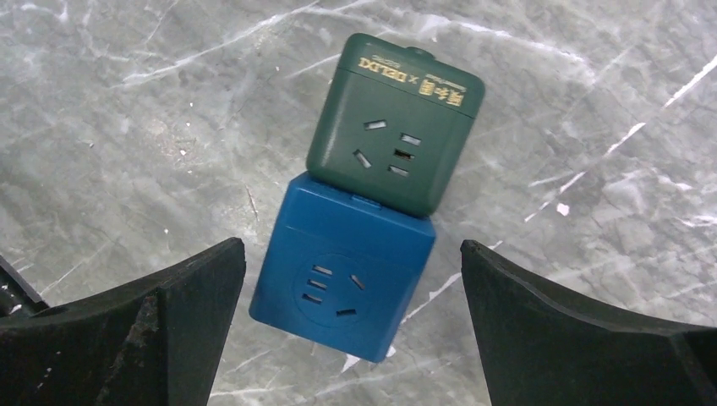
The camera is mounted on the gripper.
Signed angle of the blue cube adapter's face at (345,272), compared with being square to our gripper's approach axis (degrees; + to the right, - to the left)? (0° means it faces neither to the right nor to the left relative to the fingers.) -3
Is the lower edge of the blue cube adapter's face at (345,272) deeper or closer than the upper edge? Deeper.
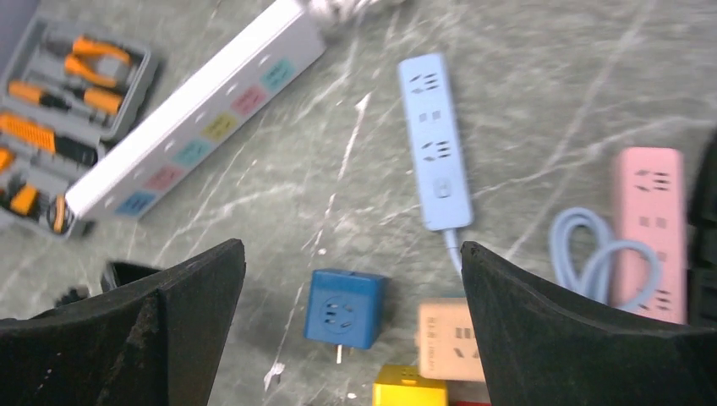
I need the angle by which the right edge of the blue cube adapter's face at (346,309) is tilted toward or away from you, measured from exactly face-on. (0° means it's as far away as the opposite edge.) 15° toward me.
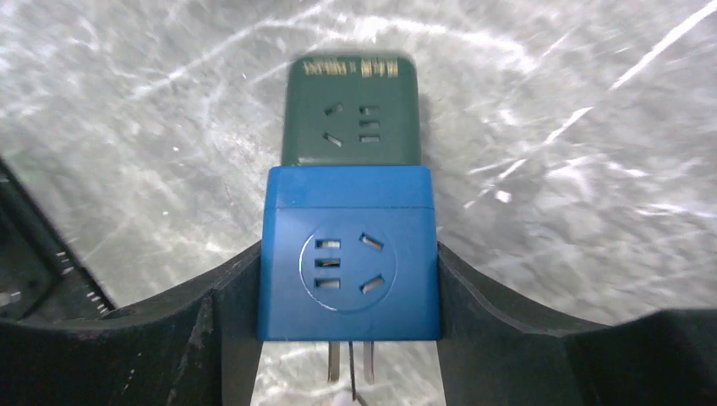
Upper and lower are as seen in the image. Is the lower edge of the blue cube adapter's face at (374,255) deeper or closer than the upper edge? Closer.
